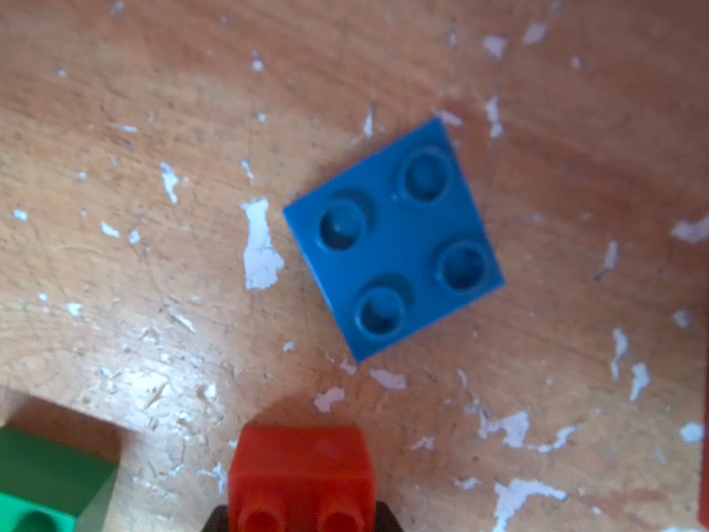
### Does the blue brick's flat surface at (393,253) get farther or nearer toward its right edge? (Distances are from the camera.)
farther

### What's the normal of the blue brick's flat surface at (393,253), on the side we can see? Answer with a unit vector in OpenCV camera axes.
[0.16, 0.09, -0.98]

